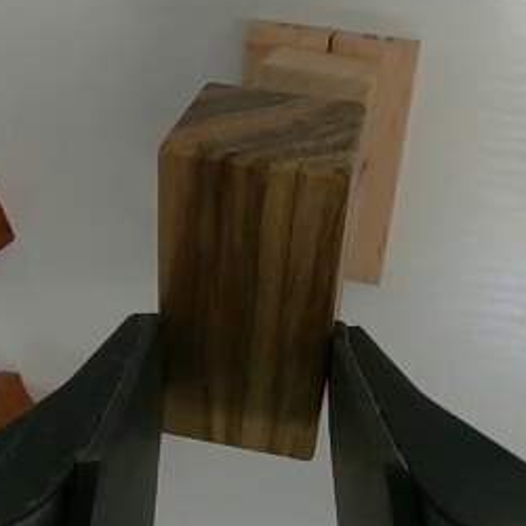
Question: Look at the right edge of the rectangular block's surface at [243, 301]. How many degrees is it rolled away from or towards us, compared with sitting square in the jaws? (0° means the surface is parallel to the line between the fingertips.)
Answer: towards by 13 degrees

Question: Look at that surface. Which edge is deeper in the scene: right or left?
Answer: left

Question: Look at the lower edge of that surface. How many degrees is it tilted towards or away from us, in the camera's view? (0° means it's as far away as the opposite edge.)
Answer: away by 34 degrees

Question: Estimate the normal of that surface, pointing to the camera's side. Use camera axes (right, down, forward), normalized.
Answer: x=-0.21, y=0.50, z=-0.84

